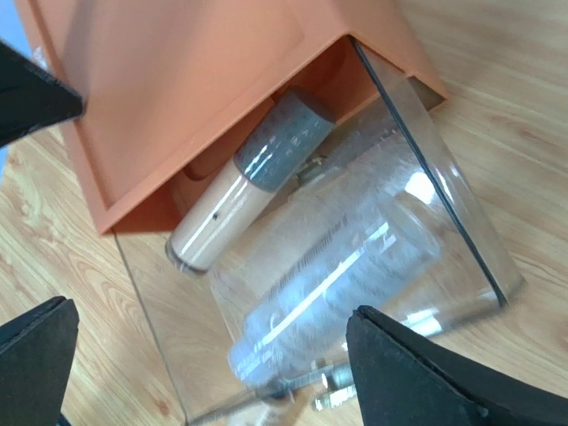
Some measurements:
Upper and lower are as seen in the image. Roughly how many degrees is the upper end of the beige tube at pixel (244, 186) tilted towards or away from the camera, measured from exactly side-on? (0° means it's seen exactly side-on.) towards the camera by 22°
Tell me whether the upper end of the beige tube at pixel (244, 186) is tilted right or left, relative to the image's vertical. right
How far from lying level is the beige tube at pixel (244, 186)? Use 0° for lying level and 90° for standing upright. 1°
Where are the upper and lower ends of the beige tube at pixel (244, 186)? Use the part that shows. (315, 102) and (178, 266)
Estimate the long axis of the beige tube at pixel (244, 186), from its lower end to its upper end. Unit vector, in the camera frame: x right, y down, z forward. x=0.63, y=-0.69, z=-0.35
